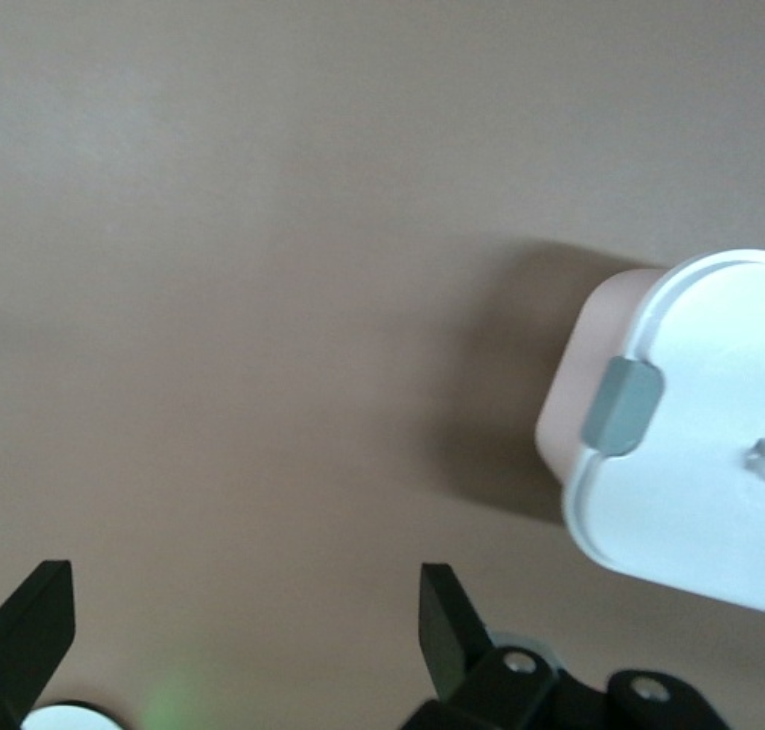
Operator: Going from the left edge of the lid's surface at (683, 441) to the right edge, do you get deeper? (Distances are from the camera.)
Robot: yes
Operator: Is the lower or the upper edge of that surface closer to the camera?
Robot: the upper edge
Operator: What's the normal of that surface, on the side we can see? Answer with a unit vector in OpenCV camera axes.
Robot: (0.18, 0.23, -0.96)
